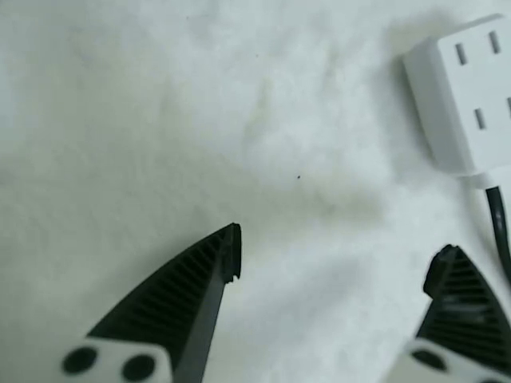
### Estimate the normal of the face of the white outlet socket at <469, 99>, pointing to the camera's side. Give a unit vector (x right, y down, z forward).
(-0.02, 0.11, -0.99)

